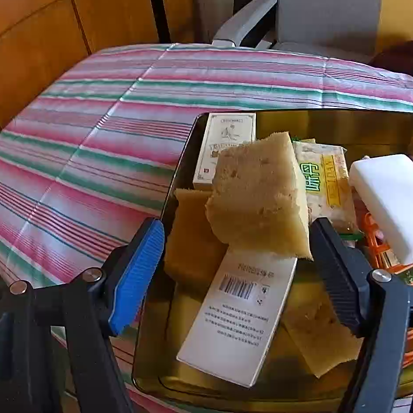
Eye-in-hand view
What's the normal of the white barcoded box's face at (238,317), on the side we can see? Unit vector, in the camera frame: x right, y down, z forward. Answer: [-0.16, -0.56, -0.81]
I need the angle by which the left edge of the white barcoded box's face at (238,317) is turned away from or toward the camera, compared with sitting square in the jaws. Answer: 5° away
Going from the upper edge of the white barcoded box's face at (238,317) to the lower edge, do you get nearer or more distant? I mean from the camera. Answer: nearer
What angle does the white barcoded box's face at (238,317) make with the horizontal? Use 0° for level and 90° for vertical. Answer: 2°
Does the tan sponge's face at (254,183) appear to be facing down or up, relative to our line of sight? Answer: up
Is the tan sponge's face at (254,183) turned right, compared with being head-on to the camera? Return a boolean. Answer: false
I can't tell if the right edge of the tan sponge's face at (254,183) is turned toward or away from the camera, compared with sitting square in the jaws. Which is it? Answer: toward
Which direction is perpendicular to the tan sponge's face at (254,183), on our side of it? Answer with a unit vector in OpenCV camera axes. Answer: [-0.39, -0.61, -0.69]
